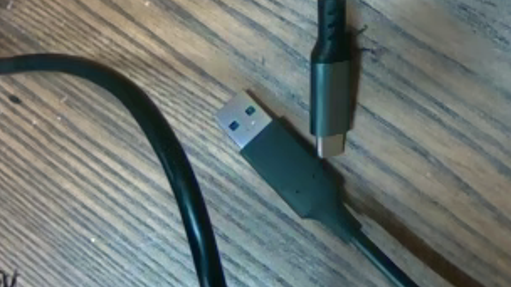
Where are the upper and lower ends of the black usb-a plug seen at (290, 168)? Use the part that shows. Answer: (226, 103) and (356, 234)
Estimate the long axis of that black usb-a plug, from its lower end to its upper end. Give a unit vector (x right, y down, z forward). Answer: (-0.70, -0.71, 0.11)
